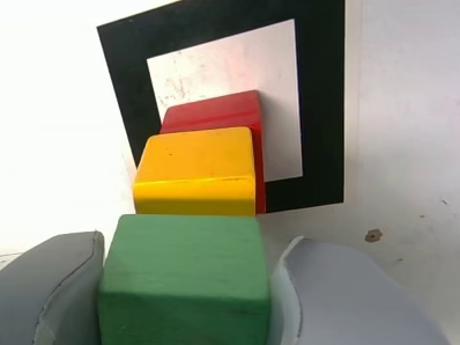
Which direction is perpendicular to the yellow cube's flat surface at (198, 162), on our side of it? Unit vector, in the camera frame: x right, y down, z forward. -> (-0.06, -0.88, -0.47)
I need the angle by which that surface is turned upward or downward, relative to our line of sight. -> Up by 63 degrees
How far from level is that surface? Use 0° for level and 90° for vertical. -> 88 degrees
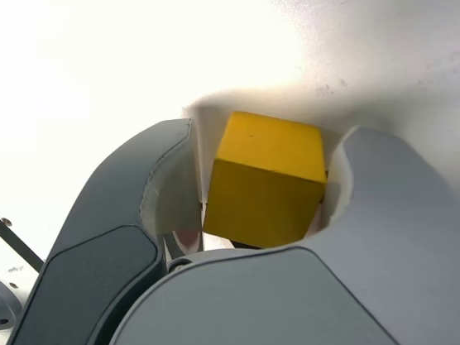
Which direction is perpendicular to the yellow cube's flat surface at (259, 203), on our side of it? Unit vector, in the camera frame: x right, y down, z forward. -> (-0.19, 0.43, -0.88)
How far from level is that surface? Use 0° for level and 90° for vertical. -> 10 degrees
